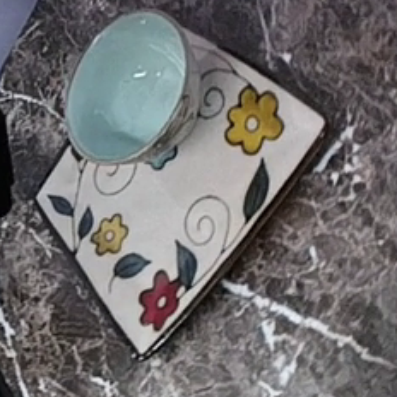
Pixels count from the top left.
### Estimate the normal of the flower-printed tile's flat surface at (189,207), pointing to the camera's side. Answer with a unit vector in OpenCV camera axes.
[-0.55, -0.33, -0.77]

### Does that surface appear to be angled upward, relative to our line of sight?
Yes

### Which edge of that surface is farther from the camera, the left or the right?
Left

